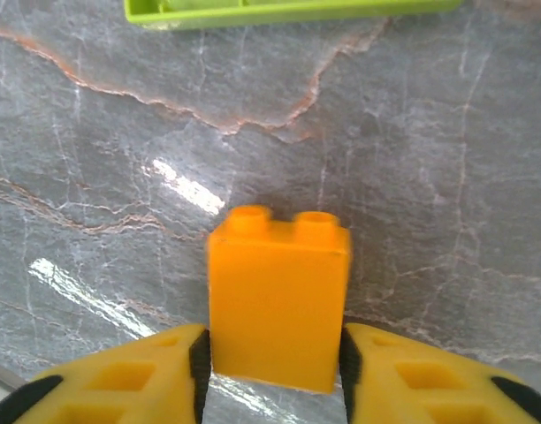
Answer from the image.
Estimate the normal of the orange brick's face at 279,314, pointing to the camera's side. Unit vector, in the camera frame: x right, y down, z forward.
(-0.19, 0.30, -0.93)

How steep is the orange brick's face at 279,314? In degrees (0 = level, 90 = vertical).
1°

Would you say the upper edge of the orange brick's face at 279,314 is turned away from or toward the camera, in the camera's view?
Toward the camera

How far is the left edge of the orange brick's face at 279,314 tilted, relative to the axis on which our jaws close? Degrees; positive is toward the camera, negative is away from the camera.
-10

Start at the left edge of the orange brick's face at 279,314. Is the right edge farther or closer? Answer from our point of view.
Closer

